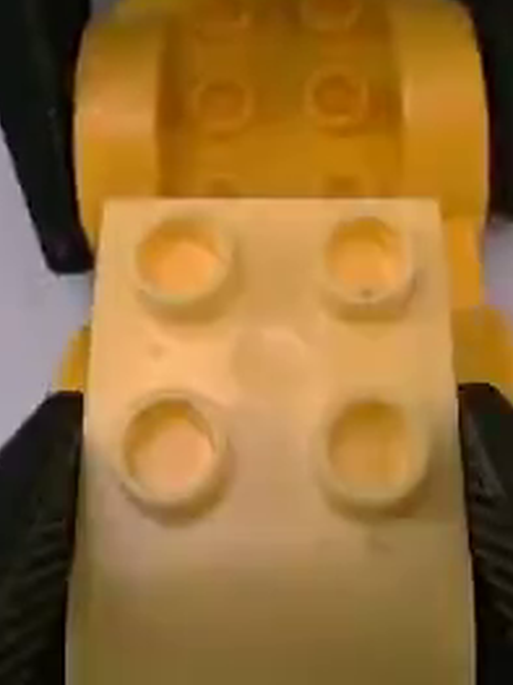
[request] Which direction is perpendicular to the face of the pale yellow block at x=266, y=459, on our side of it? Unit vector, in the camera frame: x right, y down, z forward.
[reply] [-0.04, -0.27, -0.96]
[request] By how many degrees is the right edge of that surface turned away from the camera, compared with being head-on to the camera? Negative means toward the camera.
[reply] -2
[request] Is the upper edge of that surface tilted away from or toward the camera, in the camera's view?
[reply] Away
